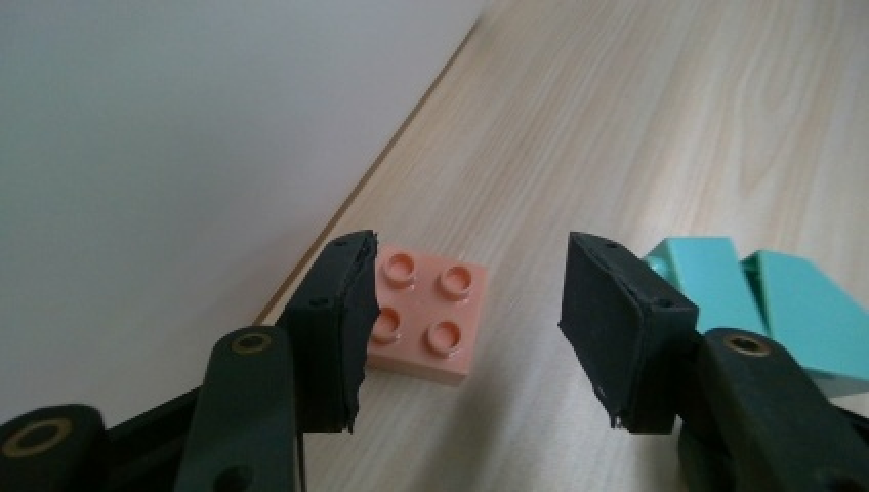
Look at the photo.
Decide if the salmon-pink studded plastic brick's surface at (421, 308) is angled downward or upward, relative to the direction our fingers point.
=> Up.
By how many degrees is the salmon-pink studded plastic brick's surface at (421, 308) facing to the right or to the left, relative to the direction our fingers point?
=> 8° right.
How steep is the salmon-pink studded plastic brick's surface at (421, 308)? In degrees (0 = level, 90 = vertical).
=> 2°.
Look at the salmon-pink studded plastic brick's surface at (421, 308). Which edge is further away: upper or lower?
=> Upper.
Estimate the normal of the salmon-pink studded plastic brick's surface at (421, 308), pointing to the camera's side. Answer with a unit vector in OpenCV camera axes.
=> (0.10, -0.44, -0.89)
